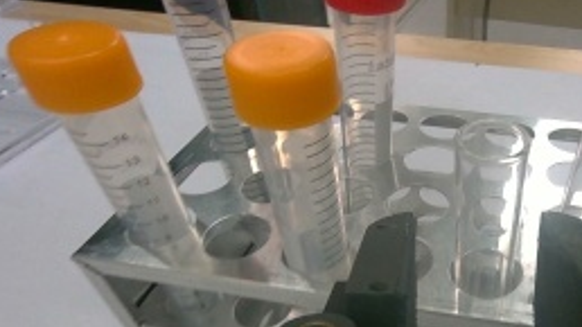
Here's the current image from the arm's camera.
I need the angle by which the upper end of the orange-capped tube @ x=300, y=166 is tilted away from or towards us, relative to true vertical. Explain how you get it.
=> Ends: upper x=274, y=33; lower x=323, y=286
Axis, lower to upper (right, down, forward): x=-0.14, y=-0.77, z=-0.62
Up: x=-0.18, y=-0.83, z=-0.54
Result: 6 degrees towards.
